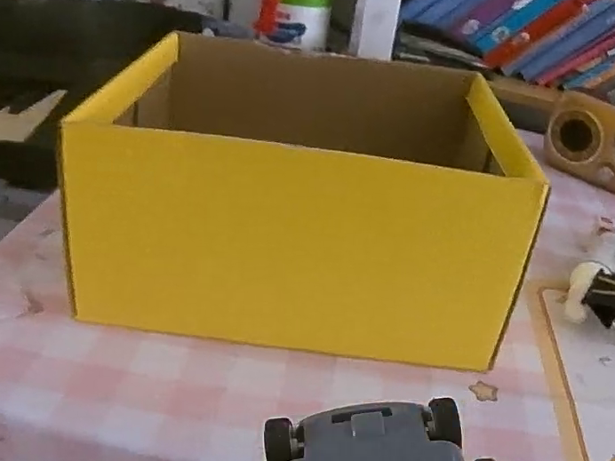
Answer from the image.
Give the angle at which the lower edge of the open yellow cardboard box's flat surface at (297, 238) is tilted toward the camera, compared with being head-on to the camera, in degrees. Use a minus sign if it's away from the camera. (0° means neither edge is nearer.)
-29
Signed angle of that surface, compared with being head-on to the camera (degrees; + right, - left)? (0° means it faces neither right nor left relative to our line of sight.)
-5
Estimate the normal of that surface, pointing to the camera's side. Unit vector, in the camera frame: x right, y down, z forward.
(-0.07, 0.47, -0.88)
